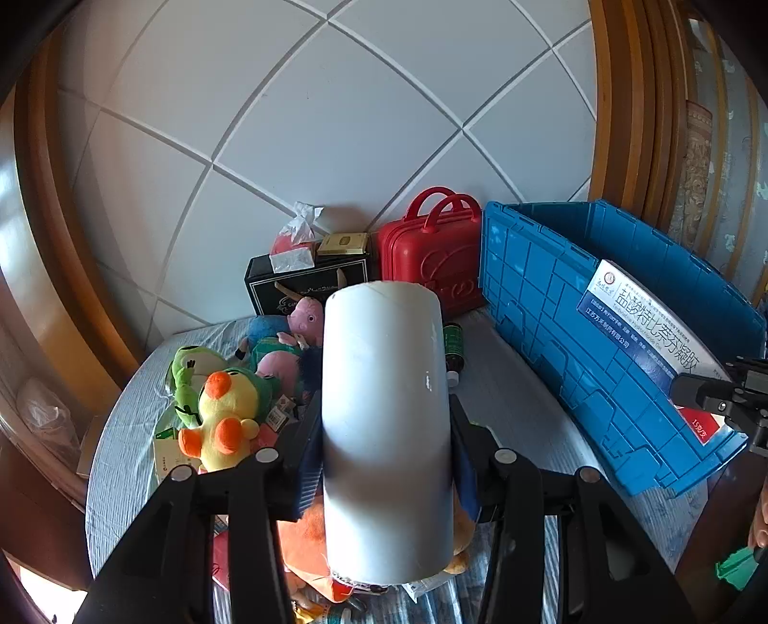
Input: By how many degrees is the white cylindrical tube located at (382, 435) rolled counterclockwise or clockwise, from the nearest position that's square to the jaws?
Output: counterclockwise by 3 degrees
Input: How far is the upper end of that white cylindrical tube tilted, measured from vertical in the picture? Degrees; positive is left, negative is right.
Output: 2
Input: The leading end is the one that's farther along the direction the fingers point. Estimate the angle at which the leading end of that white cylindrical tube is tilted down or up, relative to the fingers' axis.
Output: up by 57 degrees
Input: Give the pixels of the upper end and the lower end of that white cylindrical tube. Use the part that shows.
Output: (377, 281) and (388, 584)
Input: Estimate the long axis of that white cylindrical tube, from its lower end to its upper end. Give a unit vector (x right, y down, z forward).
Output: [-0.03, -0.94, 0.35]
